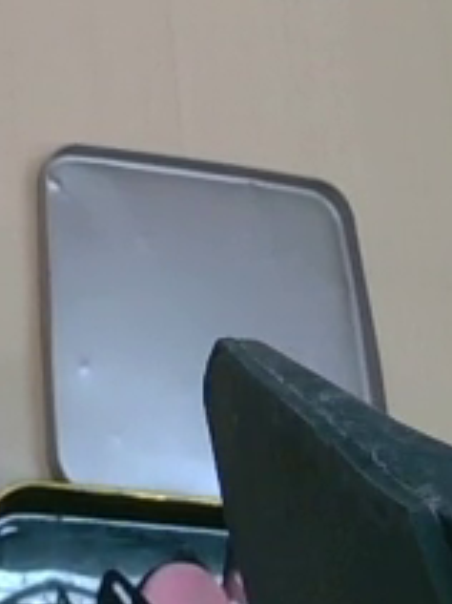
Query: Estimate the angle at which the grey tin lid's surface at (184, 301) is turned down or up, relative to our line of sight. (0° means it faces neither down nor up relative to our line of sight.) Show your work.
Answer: Normal (right, down, forward): (0.50, -0.34, -0.80)
Result: 22 degrees up
